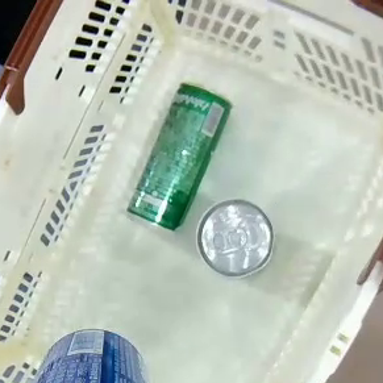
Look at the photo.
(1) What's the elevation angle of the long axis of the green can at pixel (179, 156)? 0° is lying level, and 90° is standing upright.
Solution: 1 degree
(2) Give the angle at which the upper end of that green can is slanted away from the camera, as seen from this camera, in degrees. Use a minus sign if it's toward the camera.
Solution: 8
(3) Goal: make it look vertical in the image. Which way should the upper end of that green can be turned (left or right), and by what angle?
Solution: turn it left by 21 degrees
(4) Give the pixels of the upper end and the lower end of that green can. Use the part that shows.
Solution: (205, 90) and (153, 222)
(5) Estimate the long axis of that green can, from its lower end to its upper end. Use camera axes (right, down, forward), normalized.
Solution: (0.37, -0.92, 0.08)
